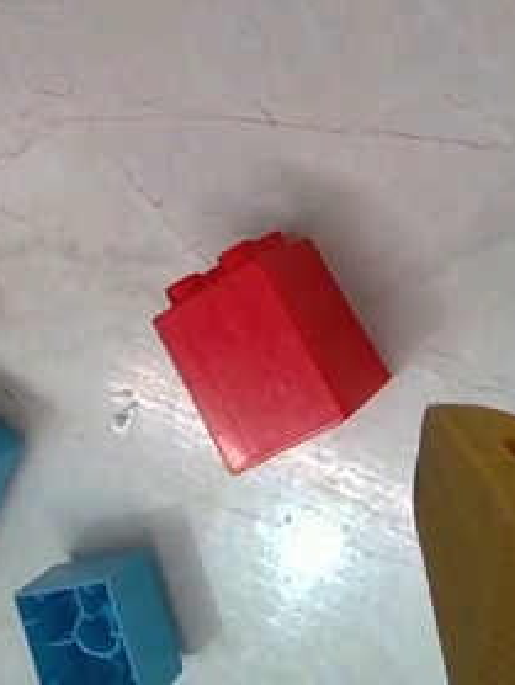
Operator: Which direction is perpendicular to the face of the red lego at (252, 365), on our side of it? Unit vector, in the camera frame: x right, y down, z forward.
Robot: [-0.41, 0.22, -0.89]
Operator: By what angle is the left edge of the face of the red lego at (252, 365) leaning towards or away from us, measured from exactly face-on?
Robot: 25 deg away from us
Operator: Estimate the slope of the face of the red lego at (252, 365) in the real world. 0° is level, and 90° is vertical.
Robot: 0 deg
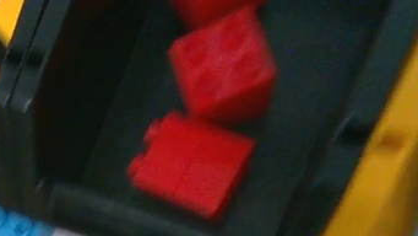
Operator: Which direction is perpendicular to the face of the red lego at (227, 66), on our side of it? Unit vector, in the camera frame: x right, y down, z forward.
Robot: [0.04, -0.30, -0.95]
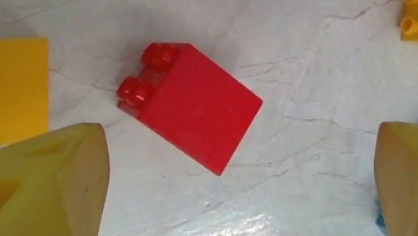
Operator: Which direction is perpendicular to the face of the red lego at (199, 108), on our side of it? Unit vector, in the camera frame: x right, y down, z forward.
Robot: [0.39, 0.14, -0.91]
